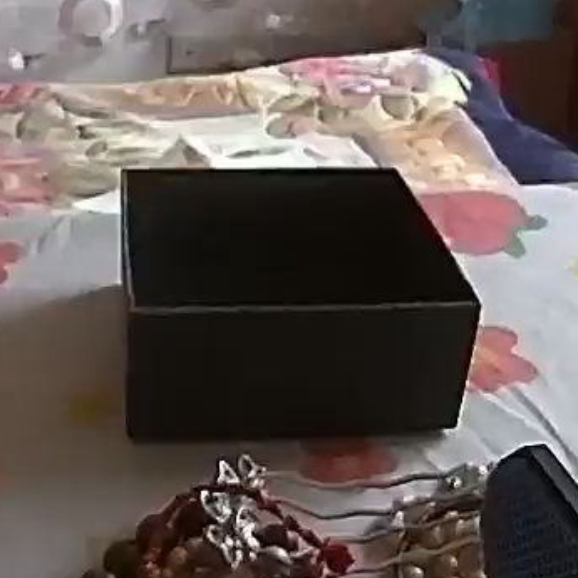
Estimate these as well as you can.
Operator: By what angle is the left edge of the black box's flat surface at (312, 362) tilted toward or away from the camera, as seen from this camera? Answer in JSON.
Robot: {"direction": "toward", "degrees": 12}
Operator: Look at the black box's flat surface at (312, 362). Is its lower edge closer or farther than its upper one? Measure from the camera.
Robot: farther
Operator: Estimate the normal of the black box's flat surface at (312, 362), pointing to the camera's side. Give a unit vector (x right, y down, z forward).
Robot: x=0.16, y=0.51, z=-0.85
